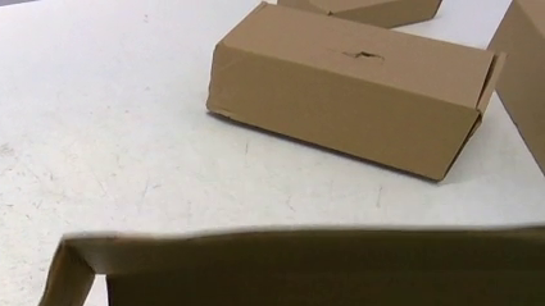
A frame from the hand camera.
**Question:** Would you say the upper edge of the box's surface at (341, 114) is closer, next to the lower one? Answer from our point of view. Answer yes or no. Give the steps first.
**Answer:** Normal (right, down, forward): (-0.32, 0.38, -0.87)
Result: Yes.

